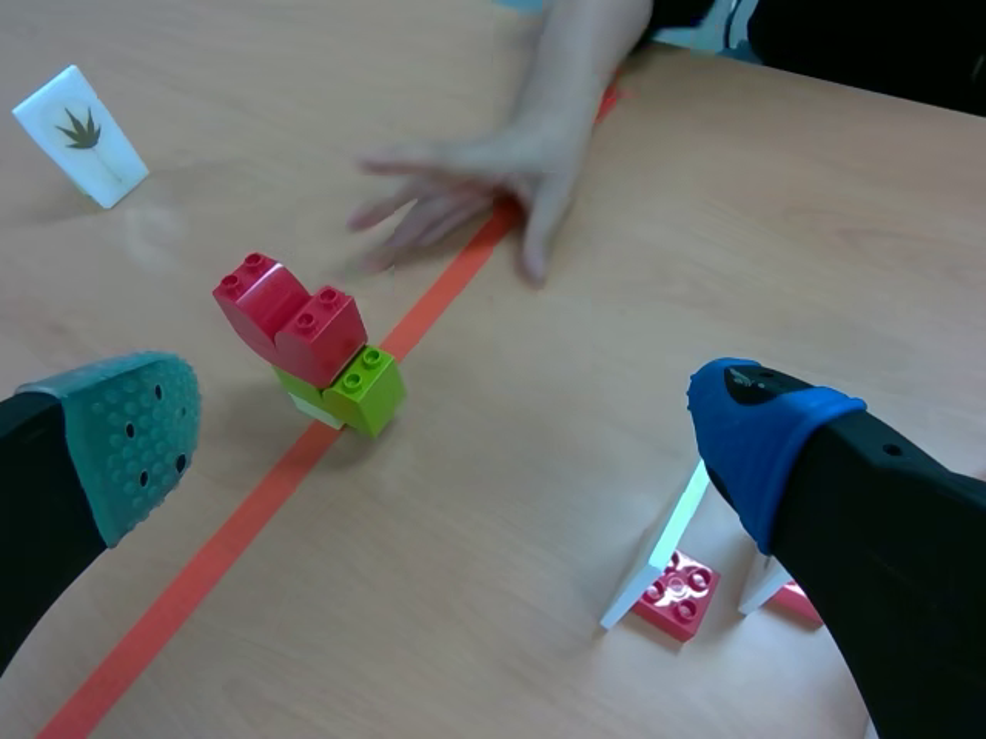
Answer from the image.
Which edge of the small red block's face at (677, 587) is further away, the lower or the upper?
upper
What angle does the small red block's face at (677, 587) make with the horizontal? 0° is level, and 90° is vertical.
7 degrees
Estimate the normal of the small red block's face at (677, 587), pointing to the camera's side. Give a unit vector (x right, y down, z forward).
[-0.13, -0.62, -0.77]
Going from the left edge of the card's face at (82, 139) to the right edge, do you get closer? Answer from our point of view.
no
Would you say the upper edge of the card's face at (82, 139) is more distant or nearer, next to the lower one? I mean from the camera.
nearer
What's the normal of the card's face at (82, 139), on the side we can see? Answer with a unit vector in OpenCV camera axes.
[0.87, 0.40, -0.29]
